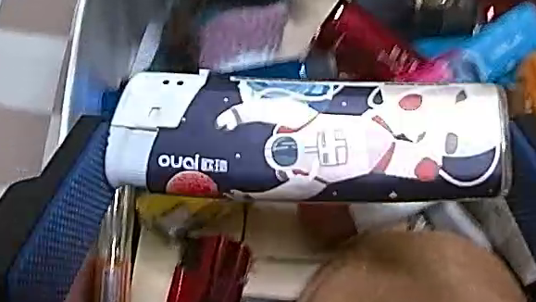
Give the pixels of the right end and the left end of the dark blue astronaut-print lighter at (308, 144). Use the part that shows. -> (509, 142) and (107, 130)
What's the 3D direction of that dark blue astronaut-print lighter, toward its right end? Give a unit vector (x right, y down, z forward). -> (1.00, 0.04, -0.06)
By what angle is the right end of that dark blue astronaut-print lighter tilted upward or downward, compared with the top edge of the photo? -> Down by 2 degrees
